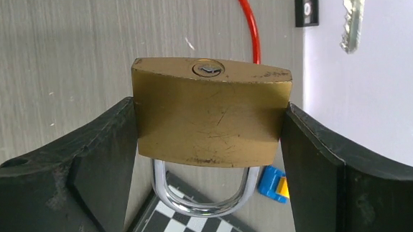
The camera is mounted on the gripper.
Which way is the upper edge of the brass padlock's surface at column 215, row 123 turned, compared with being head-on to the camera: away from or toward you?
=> Toward
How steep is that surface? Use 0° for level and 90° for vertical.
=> 46 degrees
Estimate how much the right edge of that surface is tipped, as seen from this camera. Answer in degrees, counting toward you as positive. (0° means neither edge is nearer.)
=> -3
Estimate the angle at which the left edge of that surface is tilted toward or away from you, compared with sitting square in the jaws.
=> Toward by 3 degrees
